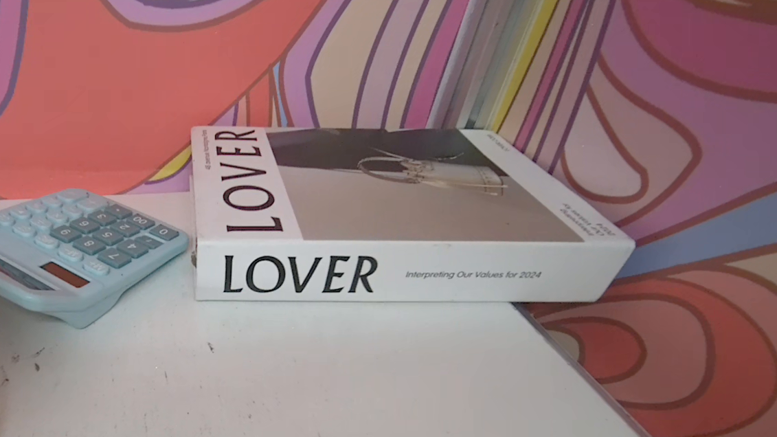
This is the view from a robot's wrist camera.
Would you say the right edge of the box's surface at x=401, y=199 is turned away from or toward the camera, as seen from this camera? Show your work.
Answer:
Normal (right, down, forward): x=0.24, y=-0.86, z=-0.46
Result: Away.
